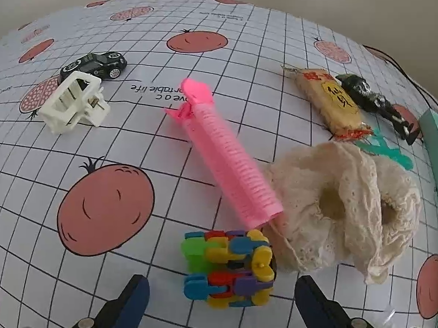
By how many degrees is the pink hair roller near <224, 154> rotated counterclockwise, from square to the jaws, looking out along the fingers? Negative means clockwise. 31
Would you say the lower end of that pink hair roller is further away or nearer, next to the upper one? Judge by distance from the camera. Nearer
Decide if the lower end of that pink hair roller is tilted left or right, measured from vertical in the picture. Right
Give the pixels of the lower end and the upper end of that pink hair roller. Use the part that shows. <268, 229> and <177, 83>
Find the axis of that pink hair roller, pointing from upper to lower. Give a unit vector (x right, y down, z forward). (0.46, 0.79, -0.41)
